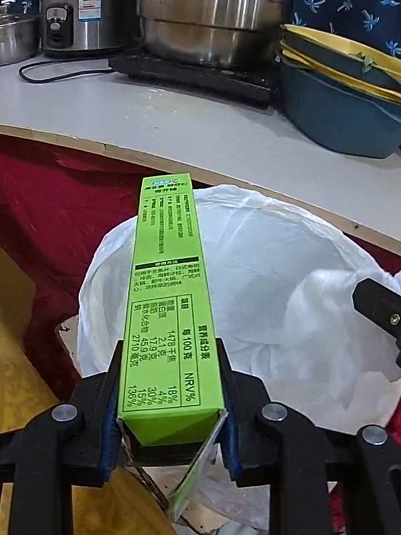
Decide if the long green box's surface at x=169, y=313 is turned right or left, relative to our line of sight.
left
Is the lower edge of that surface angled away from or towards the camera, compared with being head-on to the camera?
towards
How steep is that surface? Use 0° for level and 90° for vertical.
15 degrees
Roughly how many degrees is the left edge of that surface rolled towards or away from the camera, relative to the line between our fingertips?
away by 10 degrees
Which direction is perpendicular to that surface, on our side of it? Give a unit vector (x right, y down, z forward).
[-0.10, -0.76, -0.64]
